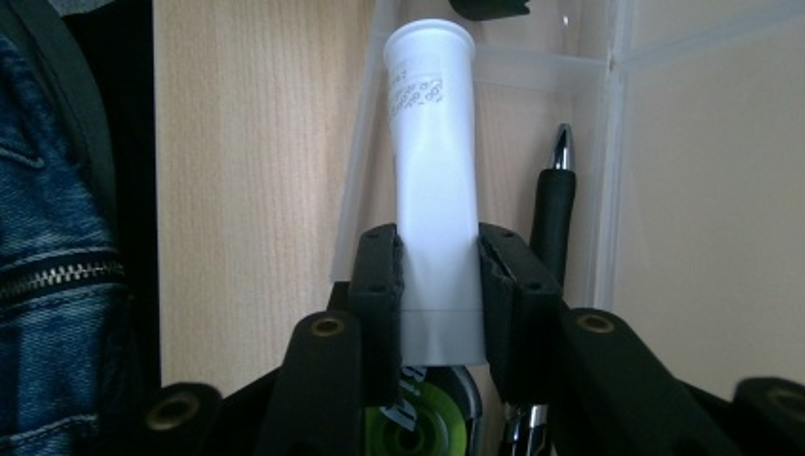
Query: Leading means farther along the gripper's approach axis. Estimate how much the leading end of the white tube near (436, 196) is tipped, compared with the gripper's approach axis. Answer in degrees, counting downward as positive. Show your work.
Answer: Ends: upper (428, 19); lower (443, 365)
Axis, lower to upper (right, down, forward): x=-0.03, y=-0.99, z=0.12
Fingers: x=-0.01, y=-0.31, z=0.95
Result: -65
